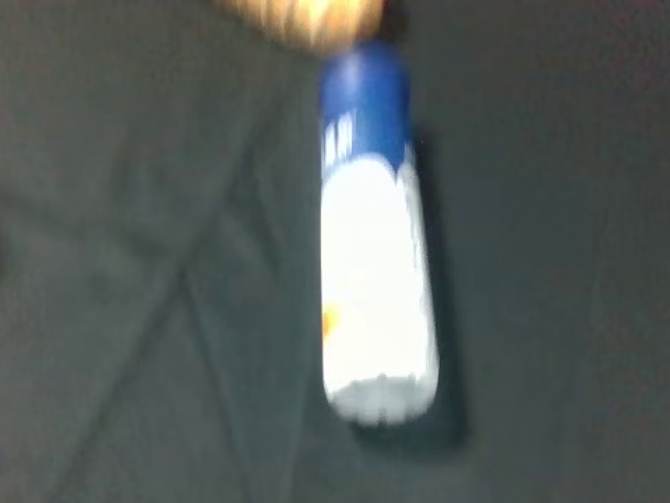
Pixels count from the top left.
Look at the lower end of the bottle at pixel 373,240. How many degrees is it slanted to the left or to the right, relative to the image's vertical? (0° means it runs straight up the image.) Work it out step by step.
Ends: lower 384,424; upper 362,43
Result: 3 deg right

